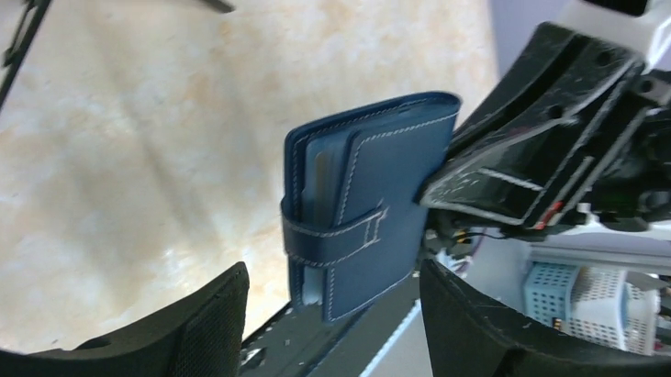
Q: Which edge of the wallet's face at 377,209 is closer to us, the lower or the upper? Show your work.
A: Normal (right, down, forward): [0.60, 0.46, -0.66]
Result: upper
